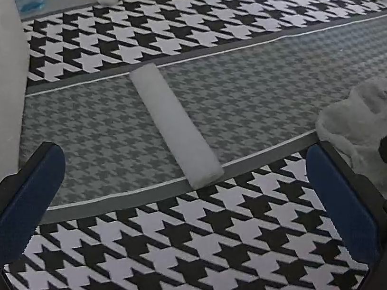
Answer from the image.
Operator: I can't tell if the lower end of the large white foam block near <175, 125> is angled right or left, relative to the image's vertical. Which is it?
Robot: right
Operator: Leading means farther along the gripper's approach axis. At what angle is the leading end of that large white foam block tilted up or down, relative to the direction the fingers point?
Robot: 23 degrees up
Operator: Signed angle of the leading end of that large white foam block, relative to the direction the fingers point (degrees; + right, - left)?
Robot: -28
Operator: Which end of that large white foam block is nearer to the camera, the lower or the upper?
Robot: lower
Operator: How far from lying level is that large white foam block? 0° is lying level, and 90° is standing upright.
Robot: 2 degrees
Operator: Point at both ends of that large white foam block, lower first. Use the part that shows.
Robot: <210, 183> and <140, 67>
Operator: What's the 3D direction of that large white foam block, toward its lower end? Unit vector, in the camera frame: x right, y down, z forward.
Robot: x=0.46, y=0.74, z=-0.50
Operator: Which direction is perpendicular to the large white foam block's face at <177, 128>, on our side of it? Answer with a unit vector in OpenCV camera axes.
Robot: x=-0.04, y=-0.54, z=-0.84
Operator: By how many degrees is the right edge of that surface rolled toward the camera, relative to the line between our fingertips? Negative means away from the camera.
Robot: 4
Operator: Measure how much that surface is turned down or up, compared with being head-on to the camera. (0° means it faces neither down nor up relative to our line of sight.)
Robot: 36 degrees up
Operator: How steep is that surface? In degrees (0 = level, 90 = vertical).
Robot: 4 degrees
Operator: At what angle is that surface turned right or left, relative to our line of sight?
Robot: 6 degrees left
